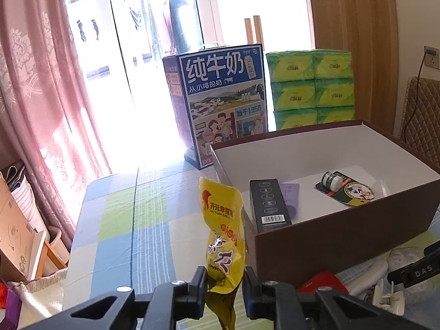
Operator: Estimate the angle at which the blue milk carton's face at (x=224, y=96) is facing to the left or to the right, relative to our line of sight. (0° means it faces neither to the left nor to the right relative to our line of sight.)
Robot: 32 deg right
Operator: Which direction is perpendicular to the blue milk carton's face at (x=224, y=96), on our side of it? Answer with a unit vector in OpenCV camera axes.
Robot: [0.51, 0.34, -0.79]
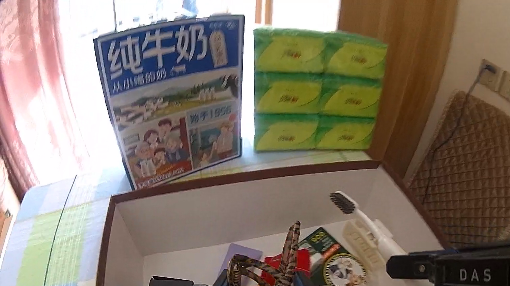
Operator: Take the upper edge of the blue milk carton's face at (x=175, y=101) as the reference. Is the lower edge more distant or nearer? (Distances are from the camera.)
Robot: more distant
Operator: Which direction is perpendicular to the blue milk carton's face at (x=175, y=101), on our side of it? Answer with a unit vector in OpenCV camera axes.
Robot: [0.53, 0.45, -0.72]
